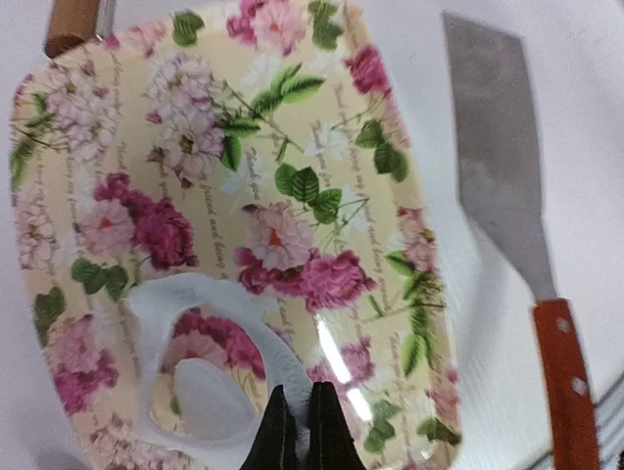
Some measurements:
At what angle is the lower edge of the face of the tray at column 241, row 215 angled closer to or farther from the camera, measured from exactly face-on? 5° closer to the camera
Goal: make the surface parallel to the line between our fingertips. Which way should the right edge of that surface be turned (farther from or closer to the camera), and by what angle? turn it 5° closer to the camera
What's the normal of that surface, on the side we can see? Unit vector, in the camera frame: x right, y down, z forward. [0.11, -0.03, -0.99]
